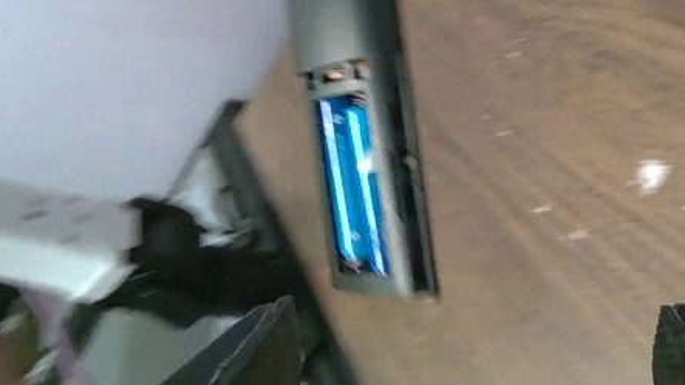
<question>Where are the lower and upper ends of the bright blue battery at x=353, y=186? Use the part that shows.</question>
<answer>x=368, y=278 and x=338, y=97</answer>
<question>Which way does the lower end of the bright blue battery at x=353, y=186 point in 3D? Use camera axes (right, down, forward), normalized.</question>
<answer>[0.17, 0.98, 0.04]</answer>
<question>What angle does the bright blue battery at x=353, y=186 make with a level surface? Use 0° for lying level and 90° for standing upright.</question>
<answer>23 deg.</answer>
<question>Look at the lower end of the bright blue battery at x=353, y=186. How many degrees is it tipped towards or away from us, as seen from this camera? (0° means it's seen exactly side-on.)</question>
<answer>Away from us by 2 deg.</answer>
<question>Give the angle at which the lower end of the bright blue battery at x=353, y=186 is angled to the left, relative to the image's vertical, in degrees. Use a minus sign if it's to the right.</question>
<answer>-9</answer>
